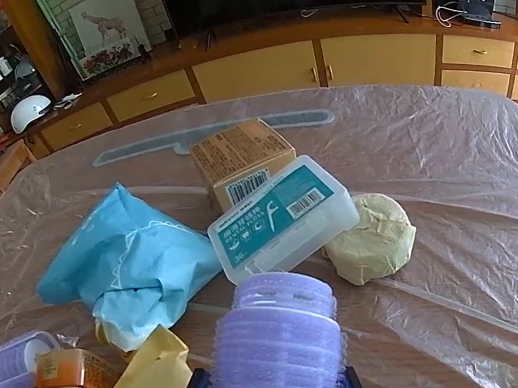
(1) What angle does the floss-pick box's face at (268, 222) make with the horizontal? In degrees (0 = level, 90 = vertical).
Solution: 16°.
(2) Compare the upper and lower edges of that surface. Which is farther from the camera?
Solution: Upper.
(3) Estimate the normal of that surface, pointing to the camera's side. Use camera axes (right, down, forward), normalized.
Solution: [-0.47, -0.58, -0.66]
